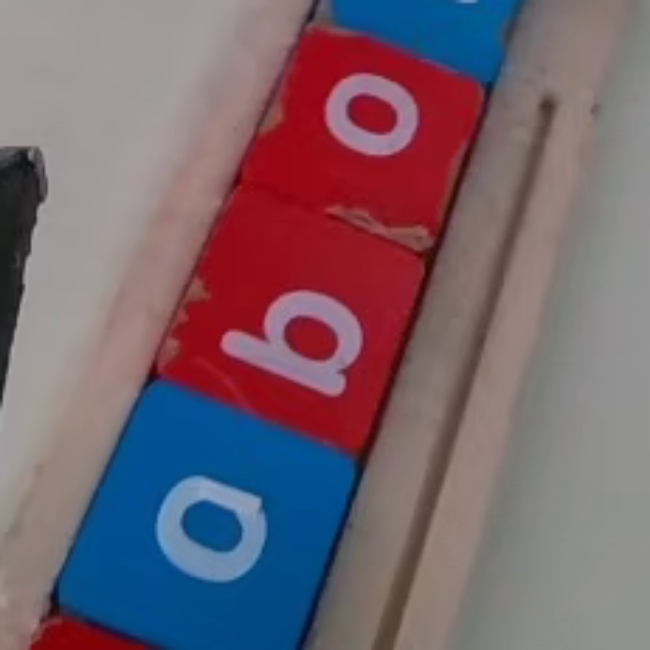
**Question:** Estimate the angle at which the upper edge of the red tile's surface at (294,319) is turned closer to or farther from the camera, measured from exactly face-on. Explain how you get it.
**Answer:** Normal (right, down, forward): (0.16, -0.26, -0.95)
Result: 15 degrees farther from the camera

